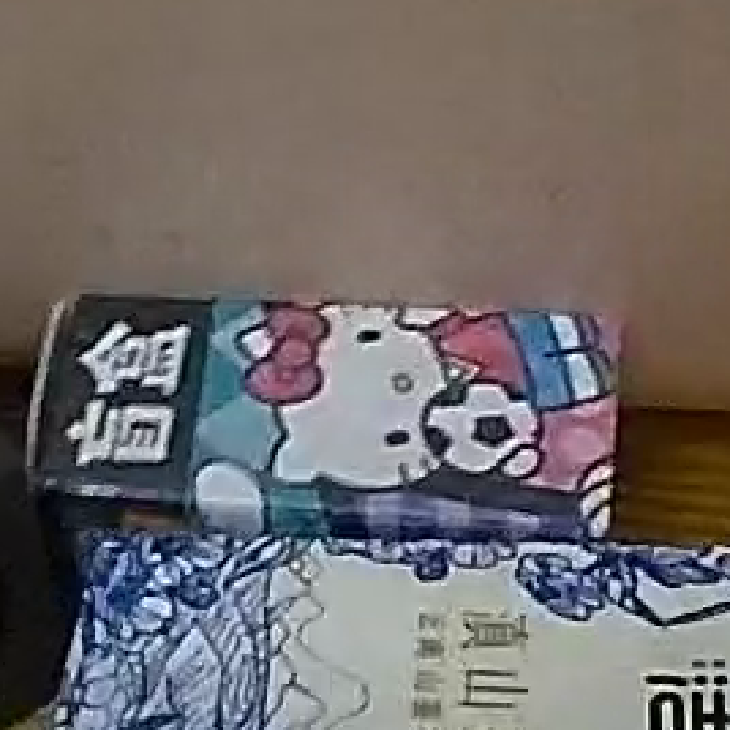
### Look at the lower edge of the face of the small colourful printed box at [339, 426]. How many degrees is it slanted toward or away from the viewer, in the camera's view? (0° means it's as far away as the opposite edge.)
38 degrees toward

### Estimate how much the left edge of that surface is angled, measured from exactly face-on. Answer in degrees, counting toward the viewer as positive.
-3

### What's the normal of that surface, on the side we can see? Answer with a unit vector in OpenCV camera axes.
(-0.03, -0.63, -0.77)

